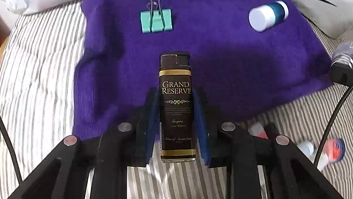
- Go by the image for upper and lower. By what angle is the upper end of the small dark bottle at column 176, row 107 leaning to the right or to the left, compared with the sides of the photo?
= 2° left
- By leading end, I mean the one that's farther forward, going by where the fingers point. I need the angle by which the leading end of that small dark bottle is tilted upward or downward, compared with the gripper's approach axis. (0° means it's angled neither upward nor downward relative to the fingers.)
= 45° up
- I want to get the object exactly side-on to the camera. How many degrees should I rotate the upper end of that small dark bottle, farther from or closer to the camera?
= turn it 12° closer to the camera
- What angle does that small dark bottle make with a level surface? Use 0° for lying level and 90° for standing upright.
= 6°
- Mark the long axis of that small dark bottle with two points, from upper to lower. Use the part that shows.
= column 174, row 52 and column 178, row 161
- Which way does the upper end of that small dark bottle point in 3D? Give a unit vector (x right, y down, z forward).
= x=-0.03, y=-0.97, z=0.23
